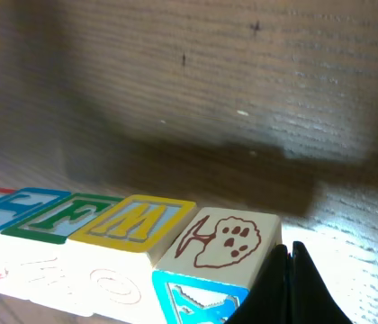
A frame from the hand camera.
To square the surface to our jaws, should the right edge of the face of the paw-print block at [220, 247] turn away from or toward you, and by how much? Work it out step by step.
Normal (right, down, forward): x=-0.22, y=-0.86, z=-0.46
Line between the fingertips: x=0.95, y=0.01, z=-0.31
Result: turn it away from me by 5 degrees
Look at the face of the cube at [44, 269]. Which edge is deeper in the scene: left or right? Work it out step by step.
Normal (right, down, forward): x=-0.54, y=0.37, z=-0.75
Result: left
